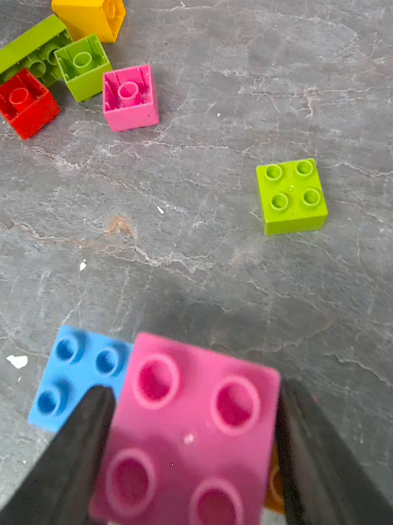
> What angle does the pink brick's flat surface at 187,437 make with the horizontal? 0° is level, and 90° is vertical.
4°
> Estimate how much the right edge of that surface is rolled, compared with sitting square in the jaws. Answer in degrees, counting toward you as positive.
3
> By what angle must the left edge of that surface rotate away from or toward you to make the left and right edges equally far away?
turn it toward me by 4°
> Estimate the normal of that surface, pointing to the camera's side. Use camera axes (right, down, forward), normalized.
x=-0.05, y=-0.27, z=-0.96
